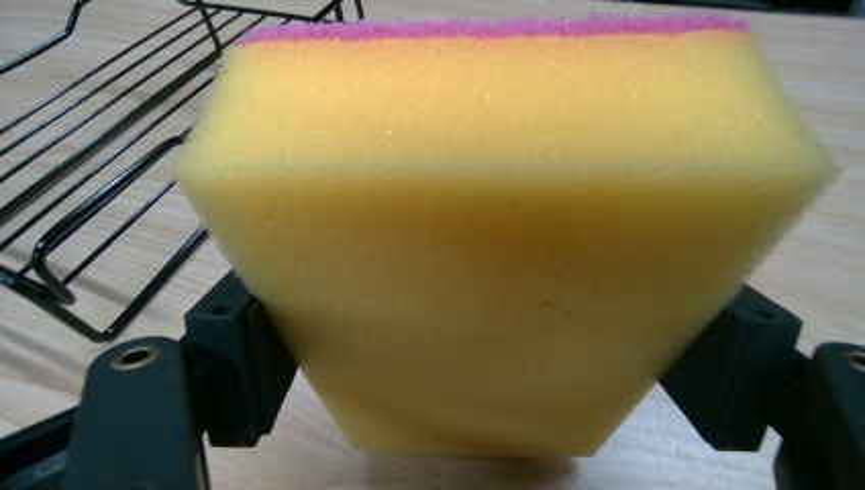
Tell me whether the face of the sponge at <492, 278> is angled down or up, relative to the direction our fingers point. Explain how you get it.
Normal (right, down, forward): x=-0.08, y=0.77, z=-0.63
Fingers: x=-0.01, y=-0.31, z=0.95
Result: Down
